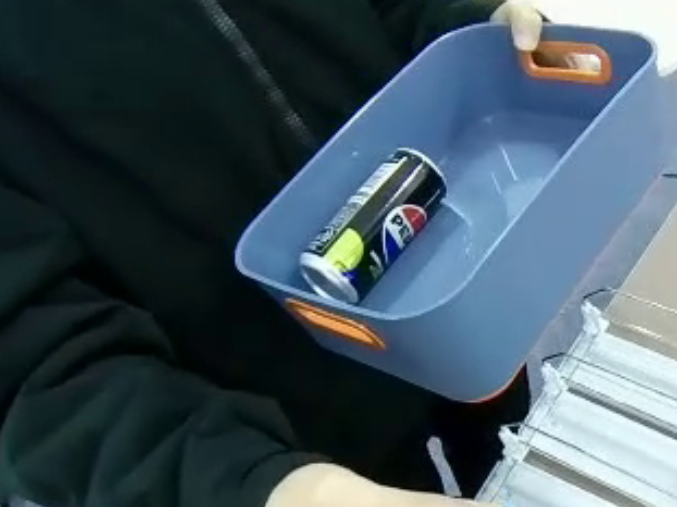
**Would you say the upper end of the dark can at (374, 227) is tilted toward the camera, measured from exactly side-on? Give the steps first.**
Ends: upper (430, 160); lower (320, 295)
Axis, lower to upper (right, down, forward): x=0.59, y=-0.74, z=0.33
Result: No

